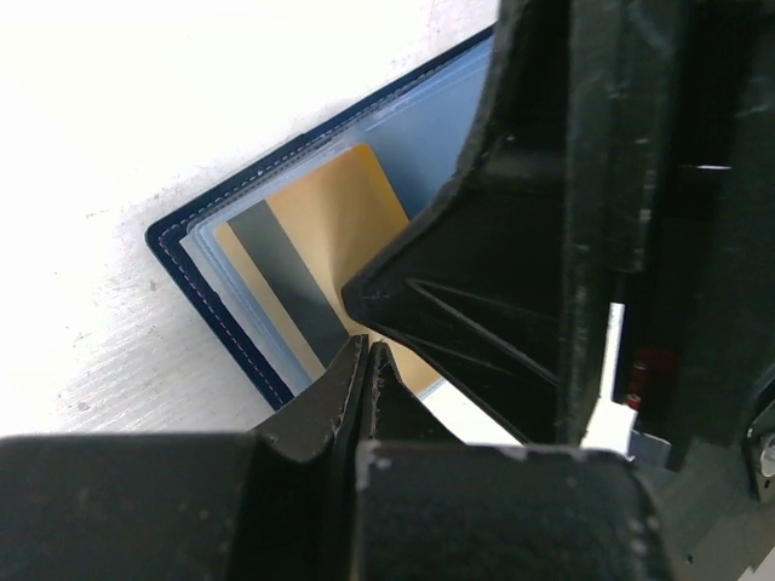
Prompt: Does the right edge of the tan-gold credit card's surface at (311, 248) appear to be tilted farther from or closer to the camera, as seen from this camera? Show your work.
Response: Normal (right, down, forward): [0.35, 0.15, -0.93]
Result: Farther.

